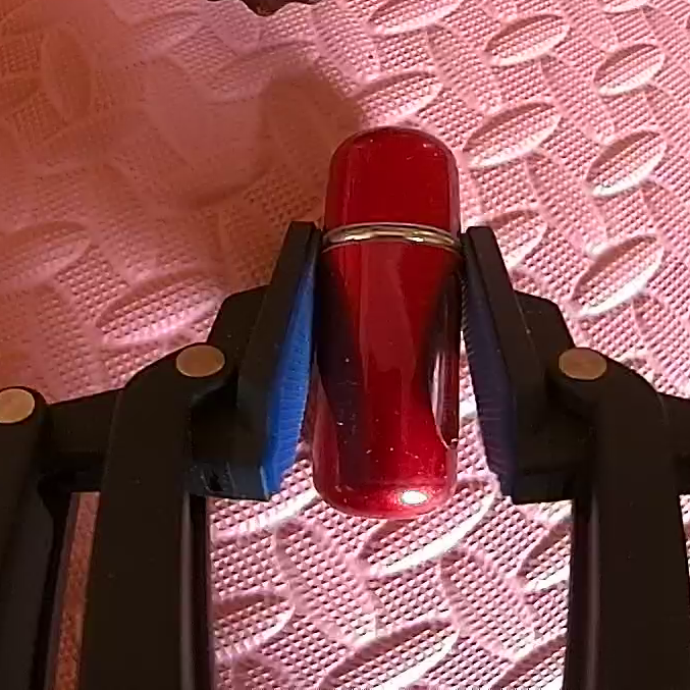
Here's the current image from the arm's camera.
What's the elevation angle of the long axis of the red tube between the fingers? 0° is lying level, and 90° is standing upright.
4 degrees

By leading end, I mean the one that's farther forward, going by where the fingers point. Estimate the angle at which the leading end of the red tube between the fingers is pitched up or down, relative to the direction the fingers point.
Up by 46 degrees

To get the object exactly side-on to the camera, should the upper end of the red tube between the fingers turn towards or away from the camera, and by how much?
Turn it towards the camera by 7 degrees

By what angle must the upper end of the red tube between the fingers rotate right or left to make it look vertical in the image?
Turn it left by 2 degrees

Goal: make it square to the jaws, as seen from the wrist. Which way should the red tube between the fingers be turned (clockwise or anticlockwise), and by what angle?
Turn it anticlockwise by 3 degrees

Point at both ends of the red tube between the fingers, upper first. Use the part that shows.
[398, 127] and [381, 519]

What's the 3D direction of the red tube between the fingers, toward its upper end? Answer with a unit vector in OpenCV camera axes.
(0.06, -1.00, 0.07)

